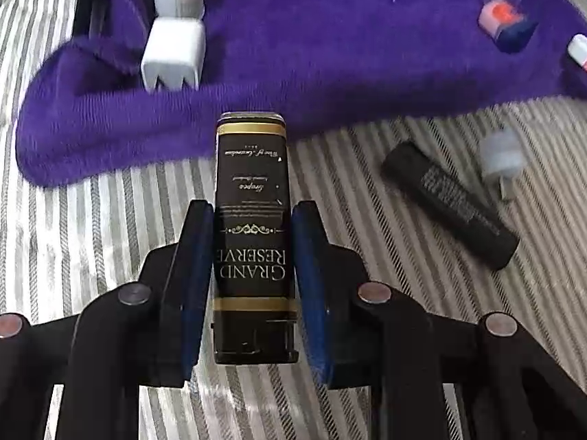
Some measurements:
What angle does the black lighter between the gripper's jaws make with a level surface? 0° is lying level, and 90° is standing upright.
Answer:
5 degrees.
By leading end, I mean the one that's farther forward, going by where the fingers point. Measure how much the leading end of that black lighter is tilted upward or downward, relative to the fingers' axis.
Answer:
43 degrees upward.
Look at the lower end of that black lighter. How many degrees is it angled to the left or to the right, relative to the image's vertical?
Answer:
3 degrees to the right.
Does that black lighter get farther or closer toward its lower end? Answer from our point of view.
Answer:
Closer.
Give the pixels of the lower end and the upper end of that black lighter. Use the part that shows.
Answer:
[260, 364] and [248, 113]
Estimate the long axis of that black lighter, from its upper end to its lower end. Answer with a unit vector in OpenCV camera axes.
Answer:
x=0.08, y=0.96, z=-0.26
